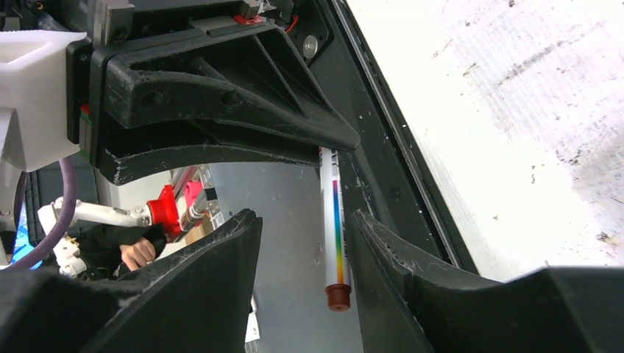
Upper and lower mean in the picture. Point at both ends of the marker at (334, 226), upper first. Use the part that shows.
(328, 147) and (340, 311)

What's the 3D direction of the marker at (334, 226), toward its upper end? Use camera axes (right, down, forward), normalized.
(-0.02, -0.77, 0.64)

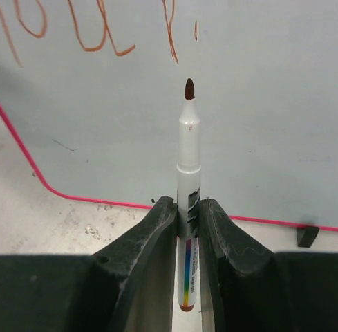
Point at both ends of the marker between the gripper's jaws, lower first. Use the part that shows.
(186, 310) and (189, 78)

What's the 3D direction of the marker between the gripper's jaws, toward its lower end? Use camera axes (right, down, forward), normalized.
(0.02, 0.90, 0.43)

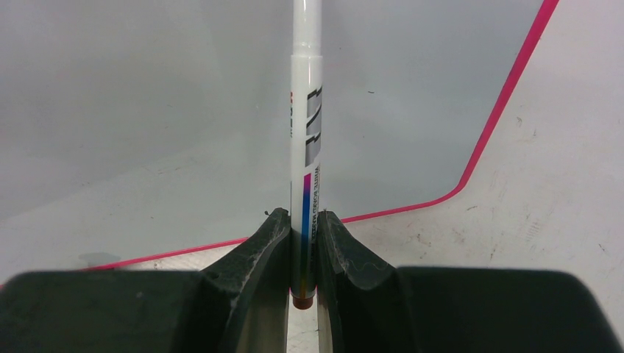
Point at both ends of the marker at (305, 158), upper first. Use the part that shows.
(308, 0) and (302, 309)

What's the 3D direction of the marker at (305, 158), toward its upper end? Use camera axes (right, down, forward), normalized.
(0.02, -0.96, -0.26)

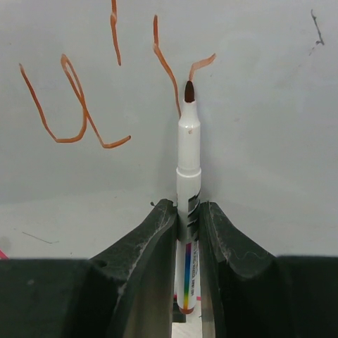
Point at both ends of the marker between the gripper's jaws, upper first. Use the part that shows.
(189, 81) and (186, 313)

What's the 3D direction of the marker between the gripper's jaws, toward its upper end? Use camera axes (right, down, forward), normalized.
(-0.02, -0.85, -0.53)

